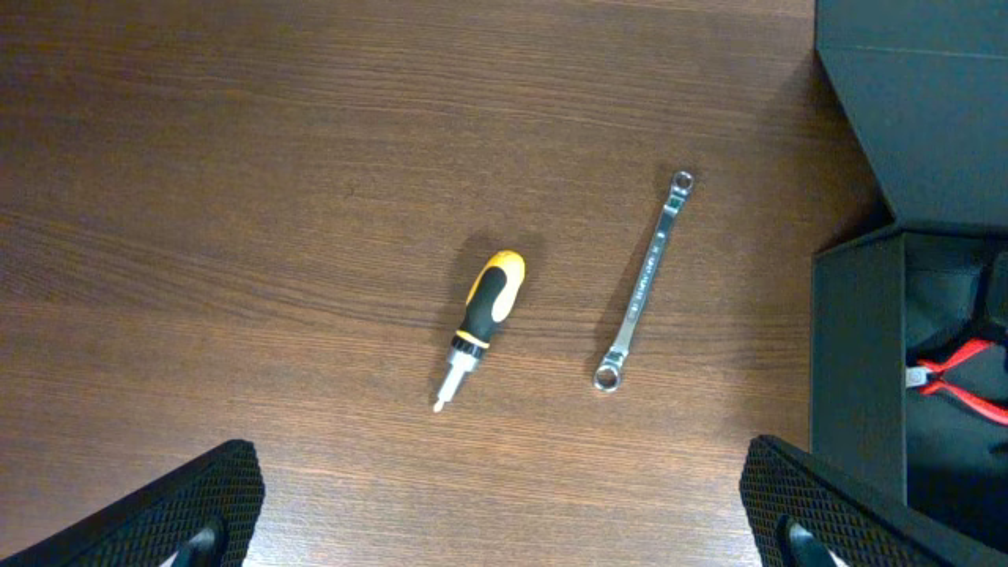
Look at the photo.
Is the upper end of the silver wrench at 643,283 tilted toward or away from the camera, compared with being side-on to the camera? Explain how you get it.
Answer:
Ends: upper 685,171; lower 603,391
Axis, lower to upper (right, down, forward): [0.39, -0.91, 0.17]
Result: away from the camera
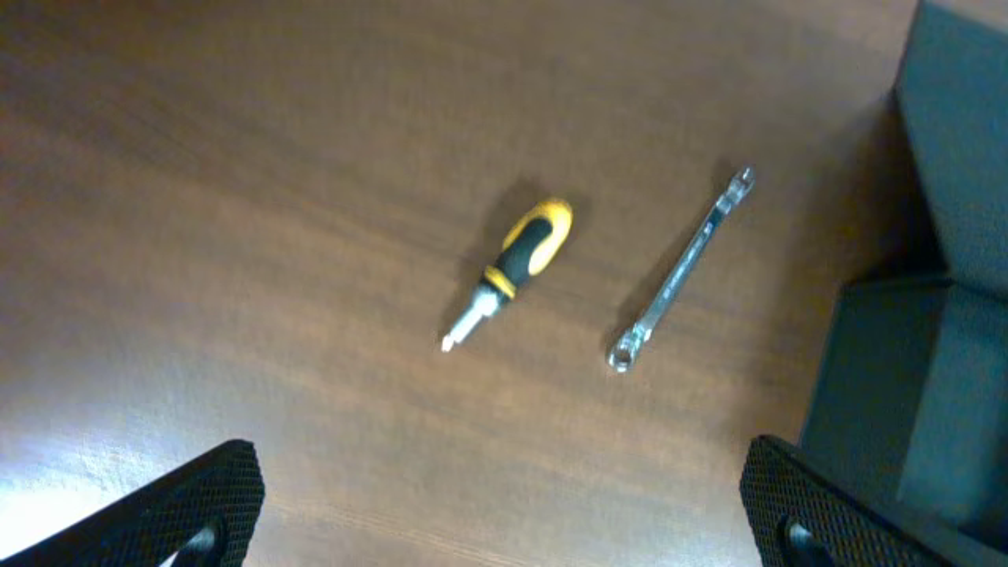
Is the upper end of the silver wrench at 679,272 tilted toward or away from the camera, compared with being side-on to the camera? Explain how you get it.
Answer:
Ends: upper 749,167; lower 615,369
Axis, lower to upper (right, down, forward): [0.58, -0.80, 0.16]
Result: away from the camera
